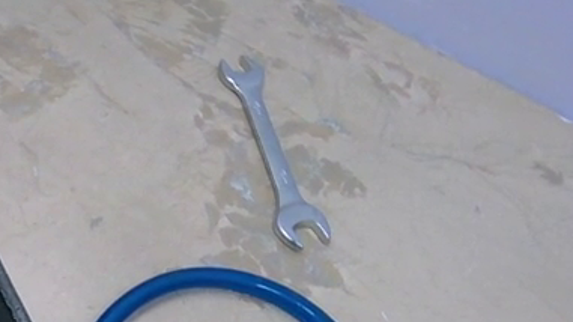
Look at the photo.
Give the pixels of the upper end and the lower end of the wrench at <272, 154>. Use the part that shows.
<236, 53> and <308, 251>
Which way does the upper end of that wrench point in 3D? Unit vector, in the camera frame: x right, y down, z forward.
[-0.30, -0.75, 0.59]
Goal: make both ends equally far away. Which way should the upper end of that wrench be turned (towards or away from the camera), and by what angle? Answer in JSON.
{"turn": "towards", "degrees": 38}
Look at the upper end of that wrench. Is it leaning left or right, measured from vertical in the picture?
left
